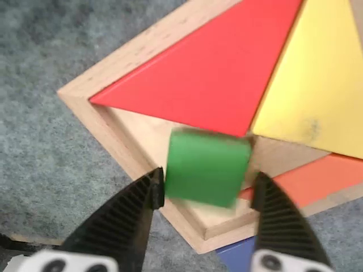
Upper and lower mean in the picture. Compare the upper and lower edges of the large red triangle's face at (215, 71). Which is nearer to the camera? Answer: upper
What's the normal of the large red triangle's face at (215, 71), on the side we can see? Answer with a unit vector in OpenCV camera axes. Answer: x=-0.02, y=0.44, z=-0.90
